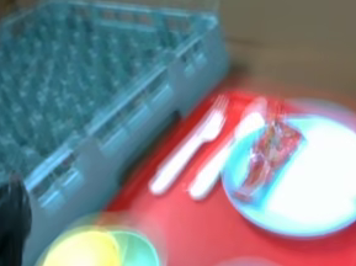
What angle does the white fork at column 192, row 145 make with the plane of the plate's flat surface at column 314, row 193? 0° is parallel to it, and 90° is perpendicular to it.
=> 1°
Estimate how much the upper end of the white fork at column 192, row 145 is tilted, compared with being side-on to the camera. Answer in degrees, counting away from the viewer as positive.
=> 32
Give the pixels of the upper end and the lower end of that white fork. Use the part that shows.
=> column 231, row 101 and column 152, row 191
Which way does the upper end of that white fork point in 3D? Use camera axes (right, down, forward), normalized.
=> x=0.59, y=-0.62, z=0.51
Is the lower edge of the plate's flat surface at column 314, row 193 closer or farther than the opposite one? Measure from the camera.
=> Closer
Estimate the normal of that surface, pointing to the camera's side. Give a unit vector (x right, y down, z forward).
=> x=-0.24, y=-0.73, z=-0.64
